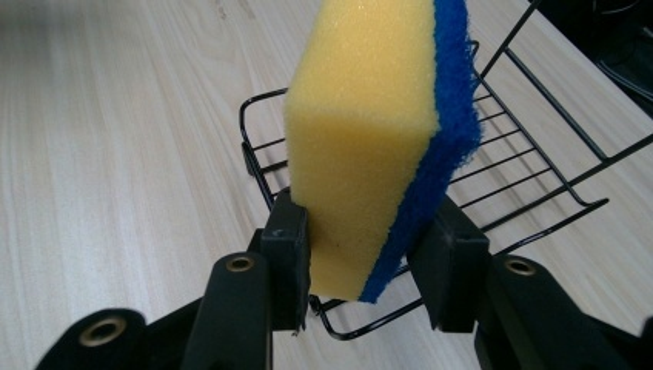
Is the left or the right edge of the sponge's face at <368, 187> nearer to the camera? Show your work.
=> Normal (right, down, forward): [-0.20, 0.74, -0.64]
Result: the right edge
